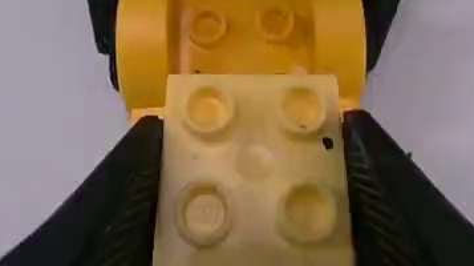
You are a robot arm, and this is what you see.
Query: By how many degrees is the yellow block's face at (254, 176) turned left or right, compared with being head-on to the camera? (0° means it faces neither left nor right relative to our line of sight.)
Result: right by 2°
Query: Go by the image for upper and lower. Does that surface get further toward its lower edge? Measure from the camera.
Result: no
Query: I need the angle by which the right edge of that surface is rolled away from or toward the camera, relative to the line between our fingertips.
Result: away from the camera by 3°
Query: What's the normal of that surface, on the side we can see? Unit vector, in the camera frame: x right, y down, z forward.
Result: (0.01, -0.25, -0.97)
